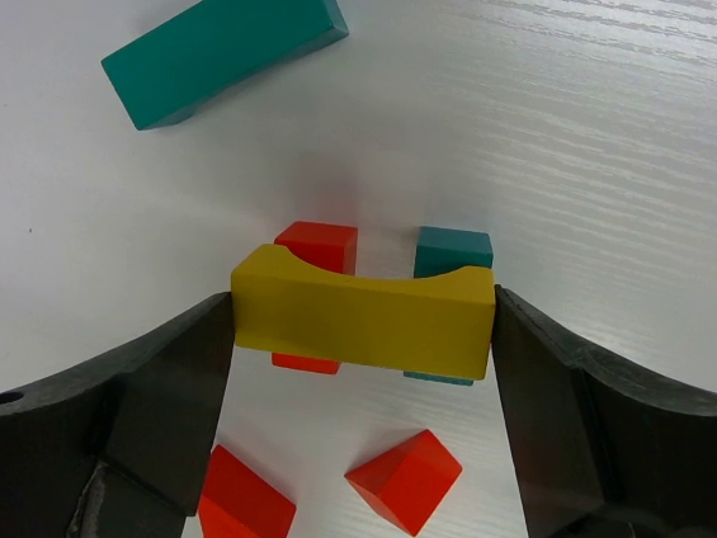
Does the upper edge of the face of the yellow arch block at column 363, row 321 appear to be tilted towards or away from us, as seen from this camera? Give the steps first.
Normal (right, down, forward): (-0.18, 0.35, -0.92)
Result: towards
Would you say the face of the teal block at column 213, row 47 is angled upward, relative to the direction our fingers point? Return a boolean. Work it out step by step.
Normal (right, down, forward): (-0.15, 0.37, -0.92)
Fingers: (0.02, -0.81, 0.59)
Result: true
